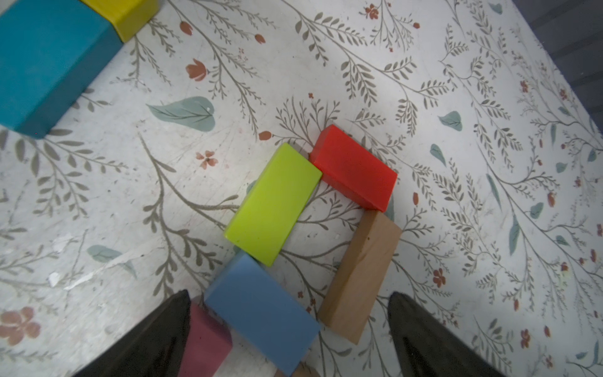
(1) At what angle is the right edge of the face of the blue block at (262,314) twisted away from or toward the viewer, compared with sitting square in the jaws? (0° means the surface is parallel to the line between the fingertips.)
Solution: 19° away
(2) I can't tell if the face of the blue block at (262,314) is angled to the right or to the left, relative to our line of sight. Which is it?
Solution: right
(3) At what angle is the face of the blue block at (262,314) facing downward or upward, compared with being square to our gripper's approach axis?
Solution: 32° up
